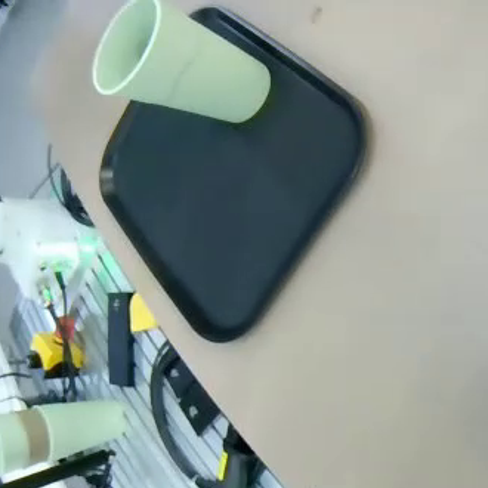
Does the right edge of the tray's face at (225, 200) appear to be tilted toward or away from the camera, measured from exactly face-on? toward
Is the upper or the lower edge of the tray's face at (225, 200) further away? upper
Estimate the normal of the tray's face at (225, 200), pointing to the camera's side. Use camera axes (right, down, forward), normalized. [-0.67, -0.08, -0.74]
